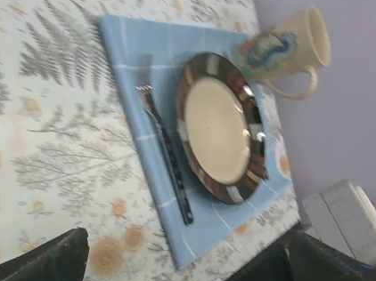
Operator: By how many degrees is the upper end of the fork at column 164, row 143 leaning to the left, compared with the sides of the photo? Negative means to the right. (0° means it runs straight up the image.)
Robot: 19
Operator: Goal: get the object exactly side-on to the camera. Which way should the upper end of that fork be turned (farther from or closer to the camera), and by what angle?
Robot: 0 degrees.
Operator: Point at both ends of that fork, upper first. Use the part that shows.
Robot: column 134, row 58 and column 192, row 223
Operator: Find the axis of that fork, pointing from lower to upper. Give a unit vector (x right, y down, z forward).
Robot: (-0.32, -0.95, -0.02)
